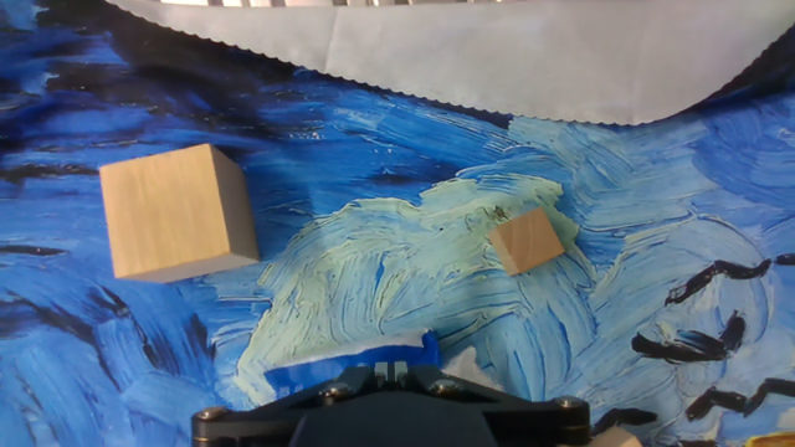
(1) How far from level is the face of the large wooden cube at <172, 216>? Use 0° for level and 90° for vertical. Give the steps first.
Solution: Normal (right, down, forward): (0.00, -0.14, -0.99)
Up: (0.01, -0.14, -0.99)
Result: 1 degree
